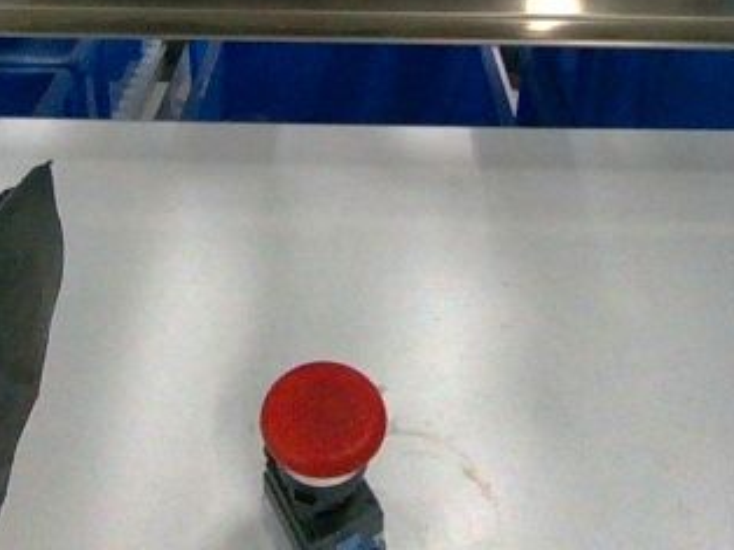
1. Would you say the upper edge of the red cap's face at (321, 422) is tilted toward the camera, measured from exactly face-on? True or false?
False
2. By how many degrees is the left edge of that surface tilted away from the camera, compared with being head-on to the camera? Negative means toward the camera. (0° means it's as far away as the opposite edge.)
2
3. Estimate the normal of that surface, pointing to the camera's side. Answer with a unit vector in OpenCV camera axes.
x=0.00, y=-0.58, z=-0.81
